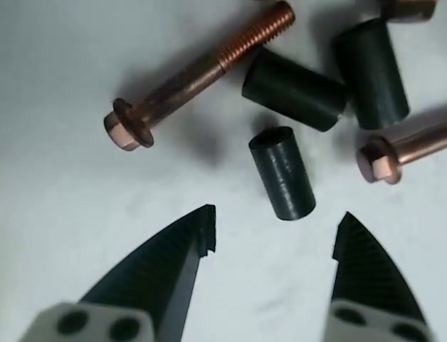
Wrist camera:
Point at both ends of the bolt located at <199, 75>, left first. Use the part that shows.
<112, 139> and <290, 6>

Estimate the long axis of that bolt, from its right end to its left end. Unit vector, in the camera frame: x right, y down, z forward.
(-0.81, 0.57, 0.12)

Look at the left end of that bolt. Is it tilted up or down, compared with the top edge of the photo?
down

